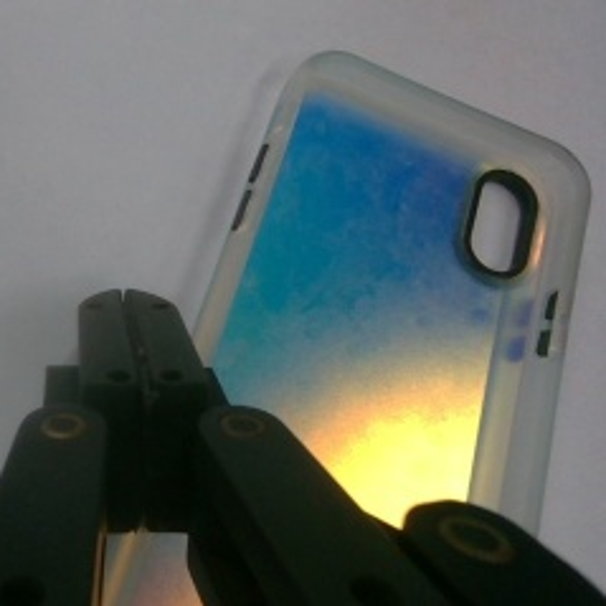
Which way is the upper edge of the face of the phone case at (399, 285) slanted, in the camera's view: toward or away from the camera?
away from the camera

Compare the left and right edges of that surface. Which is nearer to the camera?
the left edge

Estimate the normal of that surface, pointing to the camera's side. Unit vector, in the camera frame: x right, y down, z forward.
[0.51, -0.24, -0.82]

